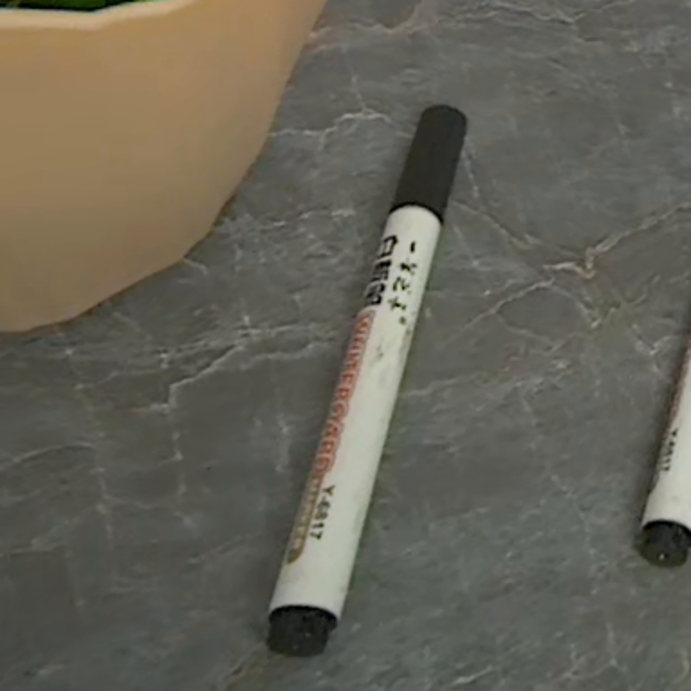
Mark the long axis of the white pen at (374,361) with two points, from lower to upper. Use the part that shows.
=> (291,654) and (446,105)
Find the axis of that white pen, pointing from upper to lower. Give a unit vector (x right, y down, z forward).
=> [-0.21, 0.84, -0.50]
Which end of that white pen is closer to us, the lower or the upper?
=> the lower end
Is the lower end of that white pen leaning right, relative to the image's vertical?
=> no
